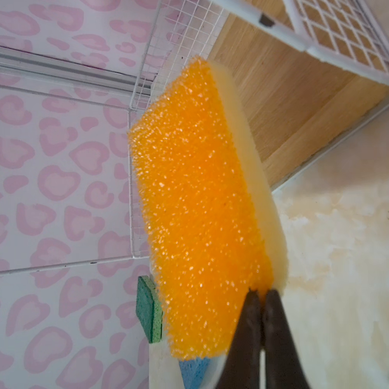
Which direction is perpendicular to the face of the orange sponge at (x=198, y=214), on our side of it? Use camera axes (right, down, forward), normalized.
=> (-0.70, 0.02, -0.72)
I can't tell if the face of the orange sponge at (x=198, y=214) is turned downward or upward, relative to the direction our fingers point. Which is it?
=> upward
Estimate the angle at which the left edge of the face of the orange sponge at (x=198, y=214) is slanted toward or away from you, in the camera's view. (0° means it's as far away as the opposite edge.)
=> away from me by 44°
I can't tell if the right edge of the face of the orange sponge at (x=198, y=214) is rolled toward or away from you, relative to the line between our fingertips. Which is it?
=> toward me
